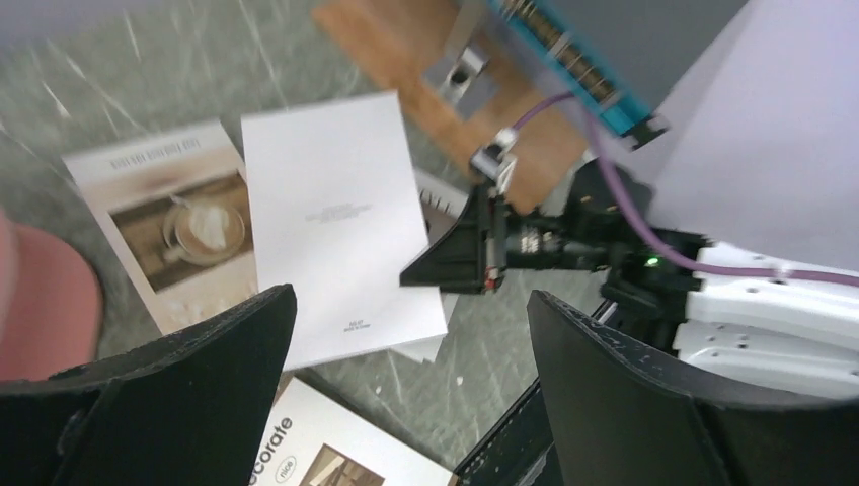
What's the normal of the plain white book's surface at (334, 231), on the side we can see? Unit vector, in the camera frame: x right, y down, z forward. x=0.06, y=-0.27, z=-0.96
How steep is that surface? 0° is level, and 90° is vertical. 16 deg
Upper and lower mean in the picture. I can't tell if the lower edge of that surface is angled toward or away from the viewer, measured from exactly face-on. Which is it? Toward
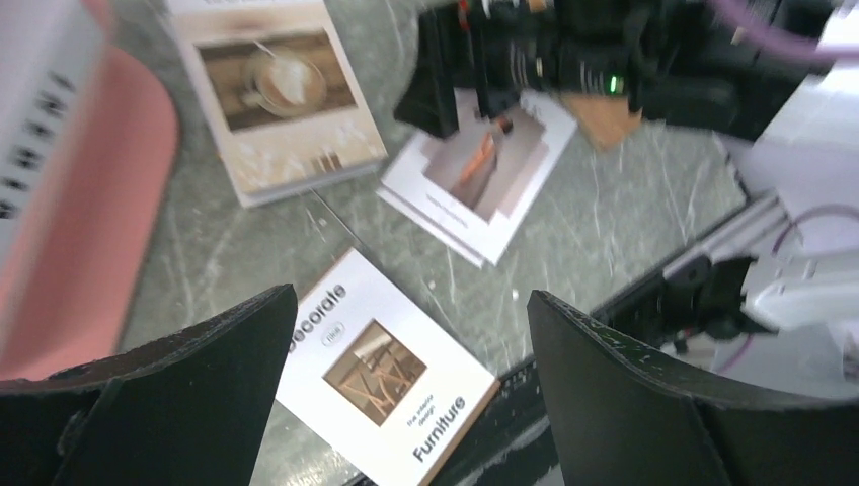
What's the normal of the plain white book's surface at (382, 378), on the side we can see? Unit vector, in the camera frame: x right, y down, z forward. x=0.27, y=-0.16, z=-0.95
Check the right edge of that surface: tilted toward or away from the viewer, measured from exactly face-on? Away
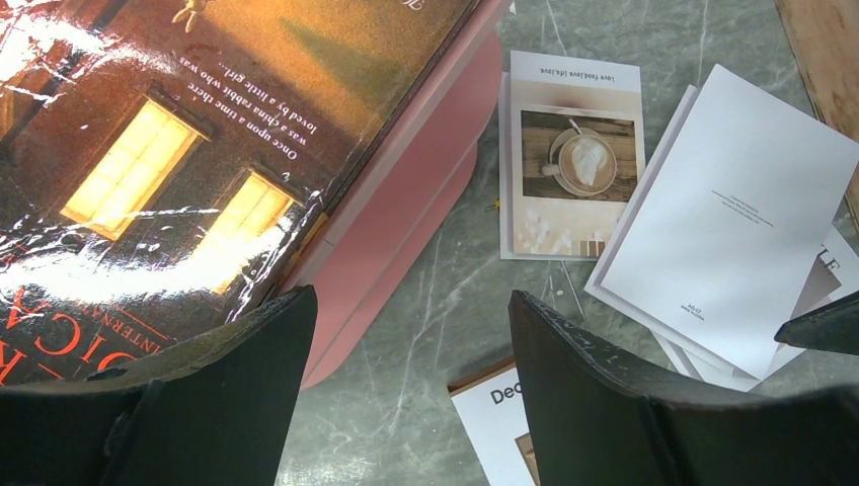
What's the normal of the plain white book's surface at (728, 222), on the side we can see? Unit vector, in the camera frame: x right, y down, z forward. x=0.05, y=-0.15, z=-0.99
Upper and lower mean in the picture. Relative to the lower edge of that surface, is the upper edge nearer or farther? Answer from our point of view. Farther
